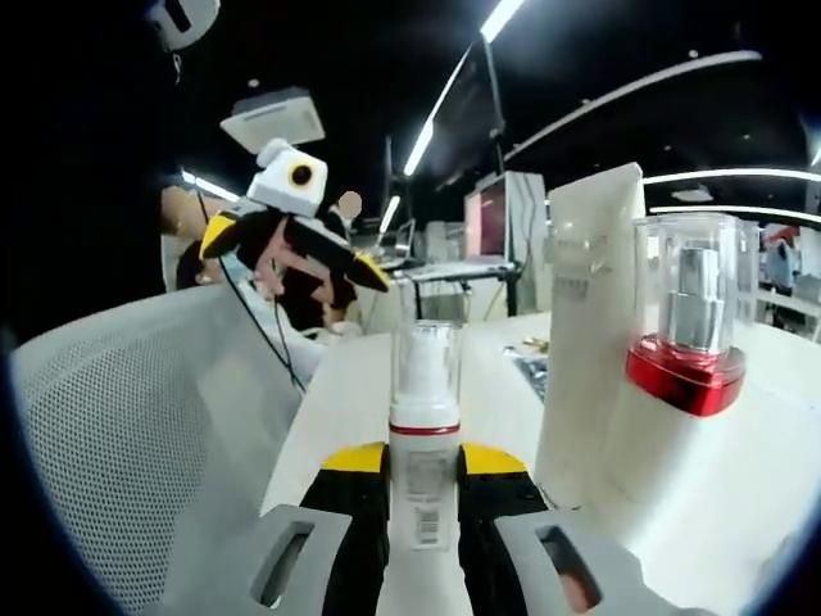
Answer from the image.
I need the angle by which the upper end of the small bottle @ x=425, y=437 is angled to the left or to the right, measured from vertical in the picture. 0 degrees
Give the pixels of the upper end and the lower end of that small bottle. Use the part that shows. x=425, y=321 and x=425, y=550
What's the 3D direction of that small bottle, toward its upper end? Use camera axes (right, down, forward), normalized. (0.01, -0.99, 0.12)
